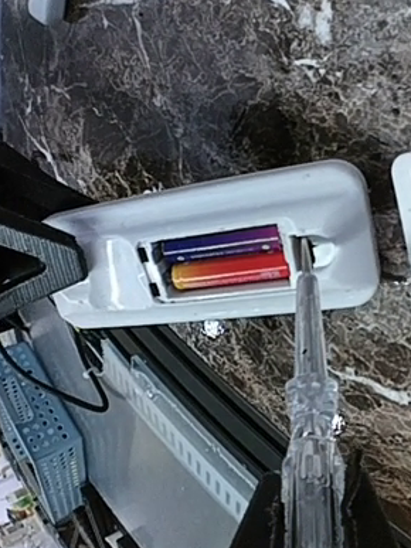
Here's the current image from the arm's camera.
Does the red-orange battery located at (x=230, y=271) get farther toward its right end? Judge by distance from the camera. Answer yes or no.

no

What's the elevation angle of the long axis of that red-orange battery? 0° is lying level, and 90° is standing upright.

34 degrees

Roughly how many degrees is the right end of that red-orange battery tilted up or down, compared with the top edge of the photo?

8 degrees up

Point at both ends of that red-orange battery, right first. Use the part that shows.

(x=288, y=263) and (x=172, y=279)

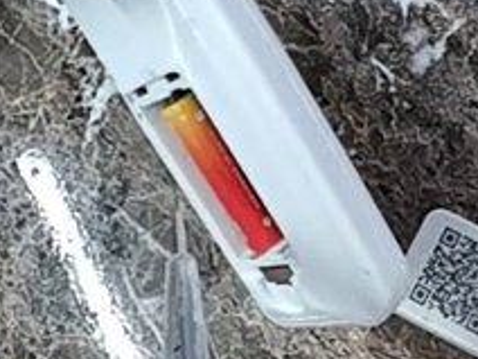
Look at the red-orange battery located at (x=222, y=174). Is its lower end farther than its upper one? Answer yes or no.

yes

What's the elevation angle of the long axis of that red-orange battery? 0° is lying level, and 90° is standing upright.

37 degrees

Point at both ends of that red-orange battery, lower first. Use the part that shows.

(x=271, y=250) and (x=174, y=98)

